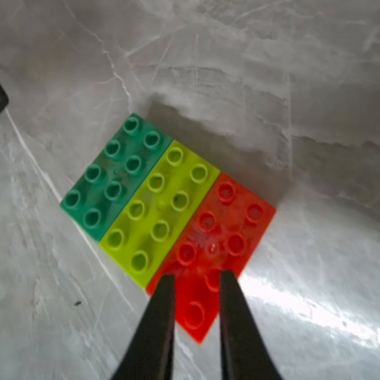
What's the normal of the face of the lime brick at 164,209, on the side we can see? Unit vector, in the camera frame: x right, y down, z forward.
(-0.16, -0.23, -0.96)
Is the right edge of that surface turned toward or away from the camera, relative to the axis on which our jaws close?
toward the camera
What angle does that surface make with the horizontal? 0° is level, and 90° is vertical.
29 deg
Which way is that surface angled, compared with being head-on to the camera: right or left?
left
